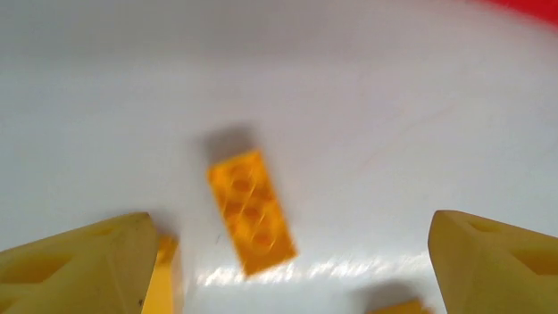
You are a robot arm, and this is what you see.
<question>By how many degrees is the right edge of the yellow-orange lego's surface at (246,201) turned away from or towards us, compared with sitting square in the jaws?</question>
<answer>8° away</answer>
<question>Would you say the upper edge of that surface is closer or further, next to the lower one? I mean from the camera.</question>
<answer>closer</answer>
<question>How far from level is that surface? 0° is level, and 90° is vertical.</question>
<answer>2°</answer>
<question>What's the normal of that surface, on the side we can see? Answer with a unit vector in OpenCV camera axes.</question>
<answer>x=0.10, y=0.16, z=-0.98</answer>
